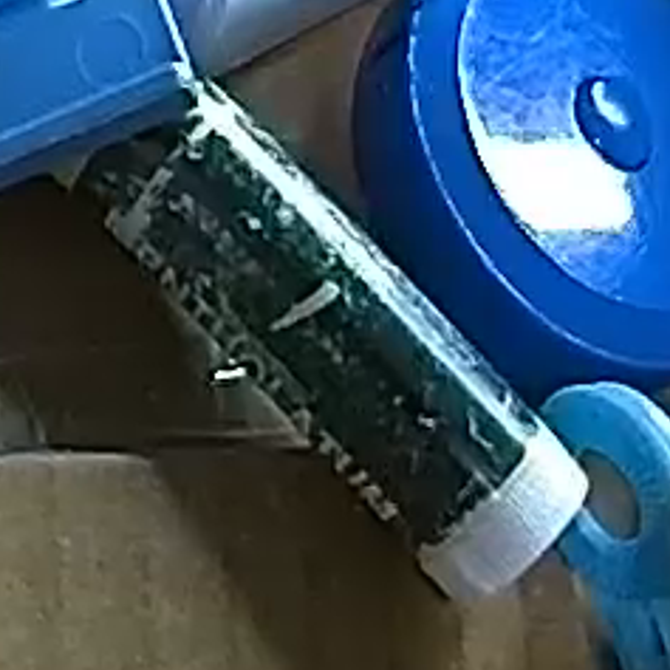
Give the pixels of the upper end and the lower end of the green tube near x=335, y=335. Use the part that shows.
x=121, y=116 and x=537, y=560
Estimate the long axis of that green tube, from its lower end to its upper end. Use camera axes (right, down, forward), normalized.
[-0.71, -0.71, -0.02]
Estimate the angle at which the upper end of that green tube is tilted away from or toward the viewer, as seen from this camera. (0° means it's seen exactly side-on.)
Toward by 1°.
